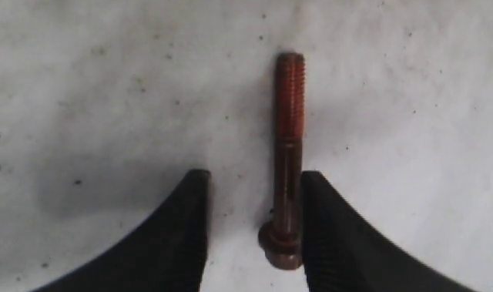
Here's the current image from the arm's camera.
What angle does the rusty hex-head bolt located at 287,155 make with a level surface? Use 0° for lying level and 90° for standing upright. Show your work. Ends: upper 292,53; lower 282,269
Axis, lower to upper (right, down, forward): x=0.02, y=-0.93, z=-0.37
Up: x=0.51, y=0.39, z=-0.77
Result: 4°
